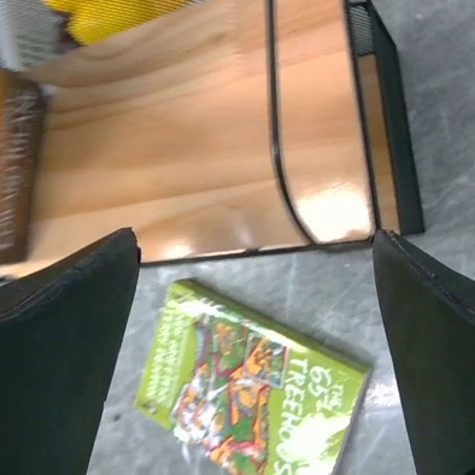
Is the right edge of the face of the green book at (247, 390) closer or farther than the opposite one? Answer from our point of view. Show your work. Normal (right, down, forward): x=-0.48, y=0.01, z=-0.88
Result: Closer.
